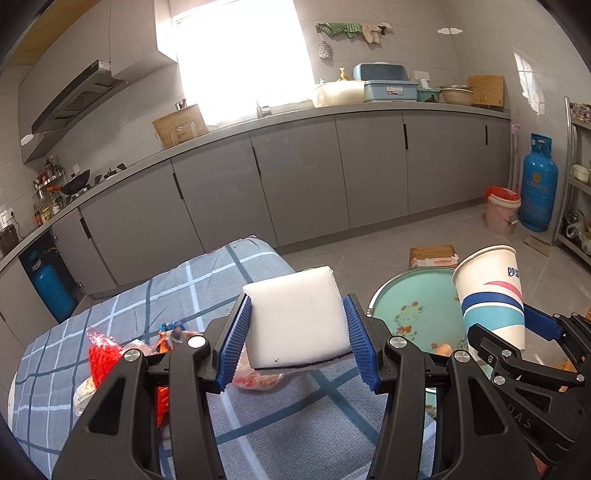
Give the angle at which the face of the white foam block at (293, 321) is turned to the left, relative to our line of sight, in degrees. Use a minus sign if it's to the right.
6

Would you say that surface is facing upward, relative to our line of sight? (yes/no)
Yes

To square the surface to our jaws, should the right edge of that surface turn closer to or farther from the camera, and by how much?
Turn it farther from the camera by 6°

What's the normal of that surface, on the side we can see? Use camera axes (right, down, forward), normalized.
[-0.10, -0.60, -0.79]

